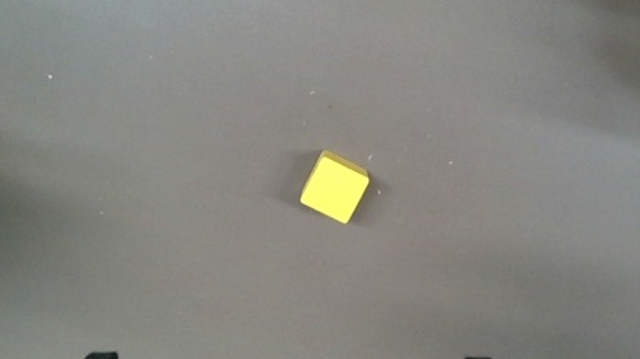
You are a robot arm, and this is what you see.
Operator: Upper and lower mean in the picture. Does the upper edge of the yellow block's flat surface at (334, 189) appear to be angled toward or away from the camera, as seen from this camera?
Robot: toward
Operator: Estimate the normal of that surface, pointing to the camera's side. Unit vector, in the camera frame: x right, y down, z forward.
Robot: x=-0.05, y=0.16, z=-0.99
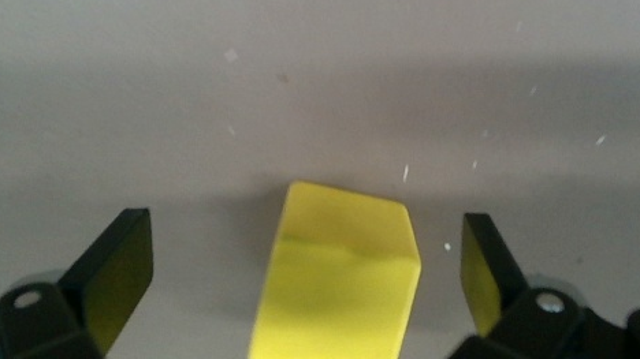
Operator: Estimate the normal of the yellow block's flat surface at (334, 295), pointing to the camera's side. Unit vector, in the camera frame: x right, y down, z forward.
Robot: x=-0.09, y=0.28, z=-0.95
